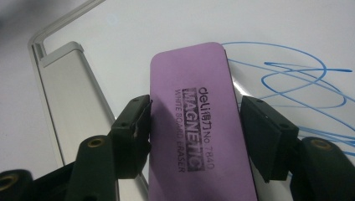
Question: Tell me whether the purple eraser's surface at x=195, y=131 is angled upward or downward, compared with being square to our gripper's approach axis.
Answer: Upward.

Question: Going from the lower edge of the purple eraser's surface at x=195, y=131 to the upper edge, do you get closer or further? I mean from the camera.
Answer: Further.

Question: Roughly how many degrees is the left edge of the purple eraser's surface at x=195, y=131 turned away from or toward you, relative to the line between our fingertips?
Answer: Away from me by 12°.

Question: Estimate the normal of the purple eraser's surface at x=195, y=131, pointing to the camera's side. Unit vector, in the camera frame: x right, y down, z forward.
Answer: [-0.20, -0.35, -0.91]

